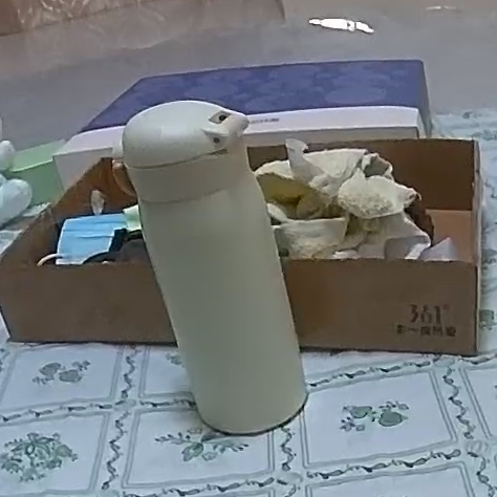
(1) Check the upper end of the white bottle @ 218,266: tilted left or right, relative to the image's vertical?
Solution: left
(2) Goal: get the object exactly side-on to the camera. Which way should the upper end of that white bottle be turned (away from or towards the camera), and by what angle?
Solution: turn it away from the camera by 24 degrees
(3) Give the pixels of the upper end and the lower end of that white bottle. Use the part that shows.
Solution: 171,101 and 261,432
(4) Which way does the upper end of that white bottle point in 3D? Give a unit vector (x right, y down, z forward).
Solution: x=-0.21, y=-0.90, z=-0.38
